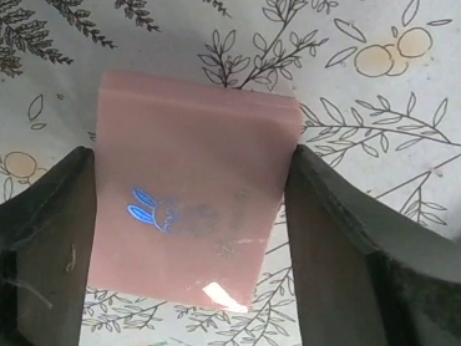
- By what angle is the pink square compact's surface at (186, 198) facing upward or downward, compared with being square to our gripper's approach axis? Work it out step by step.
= Normal (right, down, forward): x=-0.05, y=0.53, z=-0.85
Fingers: x=-0.04, y=-0.85, z=0.52
Result: 27° up
